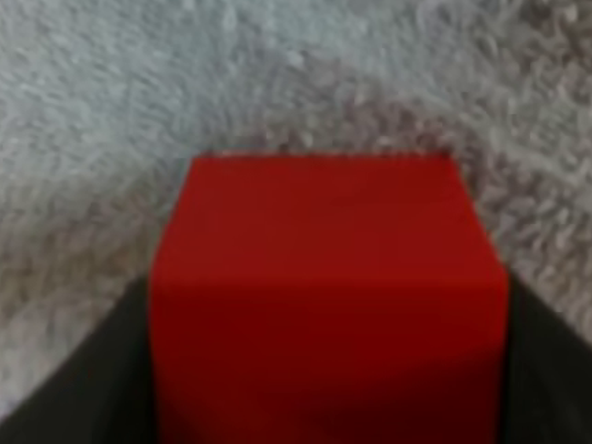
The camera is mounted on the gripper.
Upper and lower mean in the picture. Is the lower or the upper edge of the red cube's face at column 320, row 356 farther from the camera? Lower
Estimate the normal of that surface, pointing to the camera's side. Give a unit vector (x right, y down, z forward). x=-0.02, y=0.37, z=-0.93
